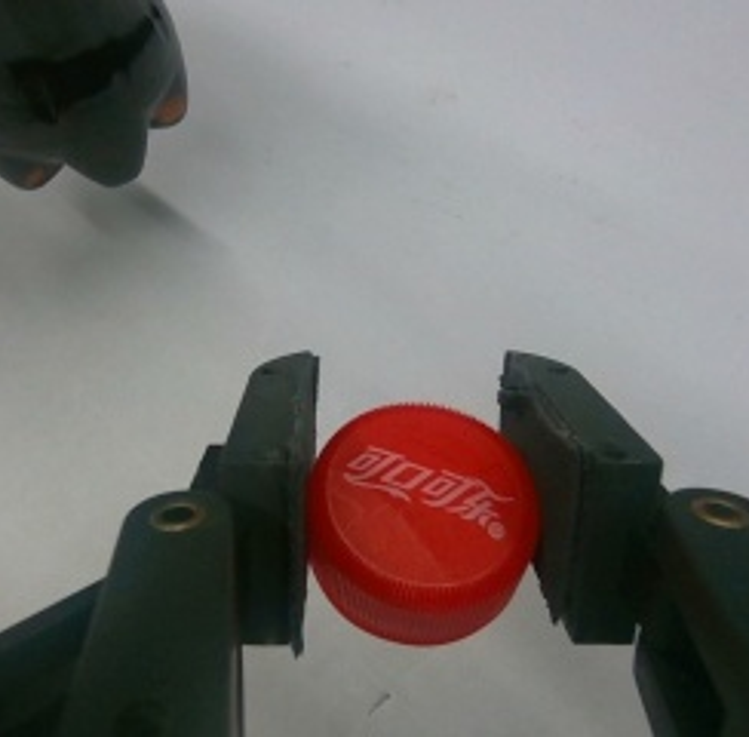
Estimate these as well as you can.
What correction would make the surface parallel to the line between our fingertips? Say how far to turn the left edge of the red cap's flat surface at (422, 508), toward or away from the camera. turn it away from the camera by 3°
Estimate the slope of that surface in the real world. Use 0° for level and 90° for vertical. 12°
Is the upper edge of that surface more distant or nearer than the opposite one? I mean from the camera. more distant
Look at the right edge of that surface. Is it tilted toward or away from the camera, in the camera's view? away
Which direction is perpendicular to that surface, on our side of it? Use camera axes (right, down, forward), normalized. x=0.10, y=-0.59, z=-0.80
